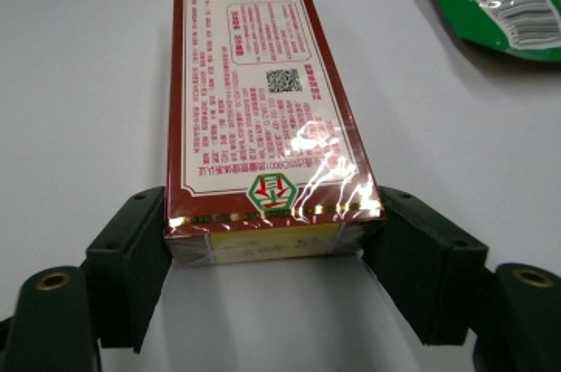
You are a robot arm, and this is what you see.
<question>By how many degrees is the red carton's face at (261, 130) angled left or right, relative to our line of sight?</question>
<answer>2 degrees right.</answer>
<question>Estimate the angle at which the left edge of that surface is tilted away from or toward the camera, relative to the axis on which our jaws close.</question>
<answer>2 degrees away.</answer>
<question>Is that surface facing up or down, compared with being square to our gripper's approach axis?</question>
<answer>Up.</answer>
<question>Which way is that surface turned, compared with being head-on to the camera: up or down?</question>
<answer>Up.</answer>
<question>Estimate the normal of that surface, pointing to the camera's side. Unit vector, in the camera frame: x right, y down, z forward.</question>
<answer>[0.08, -0.45, -0.89]</answer>
